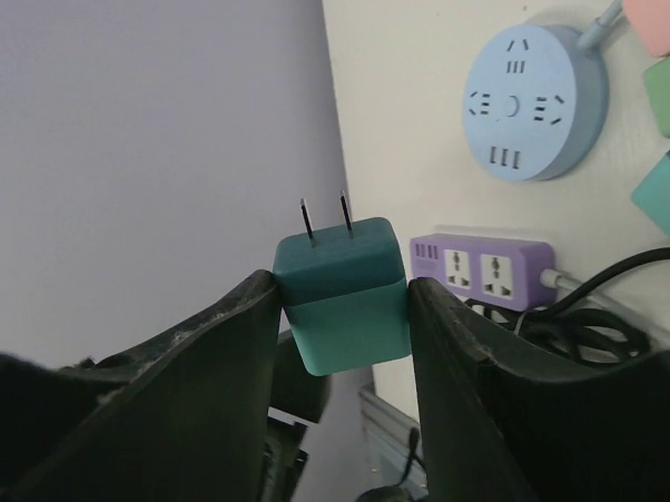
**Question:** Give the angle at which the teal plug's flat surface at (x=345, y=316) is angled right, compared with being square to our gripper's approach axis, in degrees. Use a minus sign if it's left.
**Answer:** 1

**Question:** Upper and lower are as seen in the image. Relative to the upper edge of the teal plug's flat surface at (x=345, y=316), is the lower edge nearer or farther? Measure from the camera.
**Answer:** Farther

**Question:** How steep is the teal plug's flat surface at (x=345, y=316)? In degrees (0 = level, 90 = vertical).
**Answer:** 66 degrees

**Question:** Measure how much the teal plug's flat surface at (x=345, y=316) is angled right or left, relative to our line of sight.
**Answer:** 0 degrees

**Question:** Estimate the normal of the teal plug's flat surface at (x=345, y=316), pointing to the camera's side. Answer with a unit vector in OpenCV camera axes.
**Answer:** x=-0.02, y=0.49, z=-0.87

